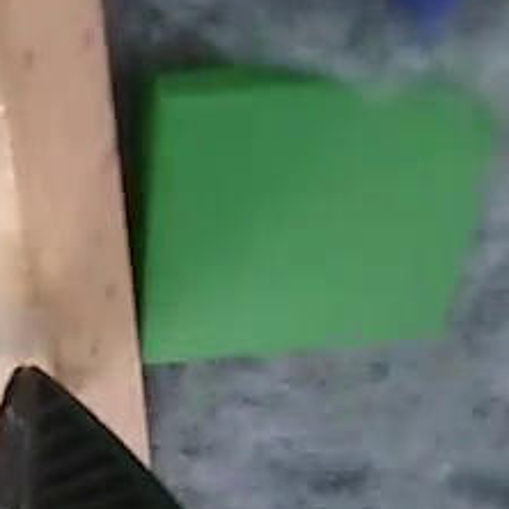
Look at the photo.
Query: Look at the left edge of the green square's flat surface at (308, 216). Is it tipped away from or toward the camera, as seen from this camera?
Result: toward the camera
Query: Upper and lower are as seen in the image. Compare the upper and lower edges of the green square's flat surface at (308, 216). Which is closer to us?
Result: the upper edge
